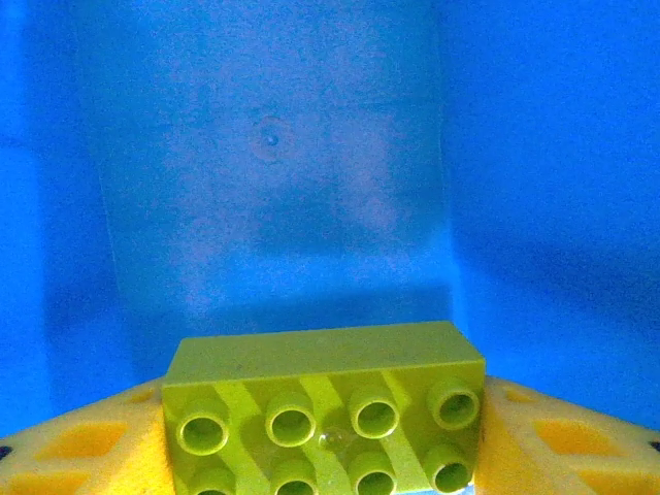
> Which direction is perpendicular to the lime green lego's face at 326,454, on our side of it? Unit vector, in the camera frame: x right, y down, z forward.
(0.10, 0.18, -0.98)
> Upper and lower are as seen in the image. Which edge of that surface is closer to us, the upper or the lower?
upper
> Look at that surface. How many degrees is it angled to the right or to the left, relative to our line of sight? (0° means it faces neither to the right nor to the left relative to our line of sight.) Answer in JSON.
{"direction": "right", "degrees": 7}
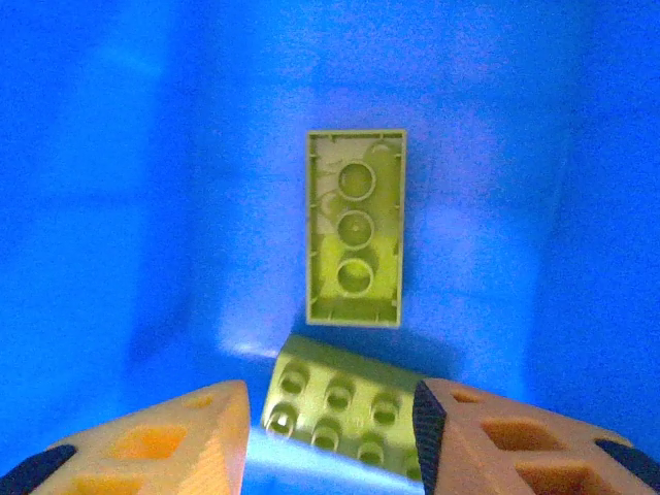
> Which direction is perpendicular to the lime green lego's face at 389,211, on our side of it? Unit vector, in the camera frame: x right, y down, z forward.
(-0.10, 0.14, -0.98)
